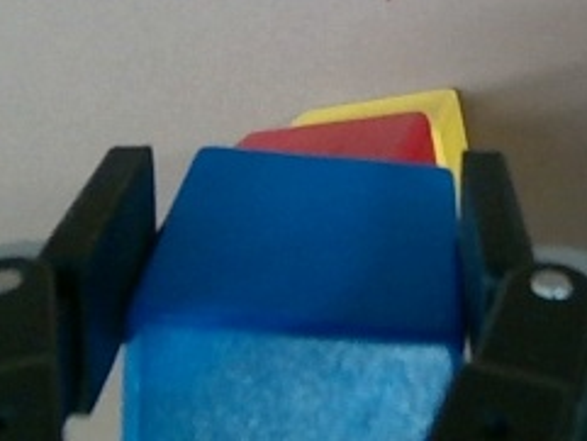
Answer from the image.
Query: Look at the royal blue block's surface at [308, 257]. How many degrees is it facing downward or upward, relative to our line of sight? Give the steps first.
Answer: Normal (right, down, forward): (-0.04, -0.80, -0.60)
Result: 51° upward
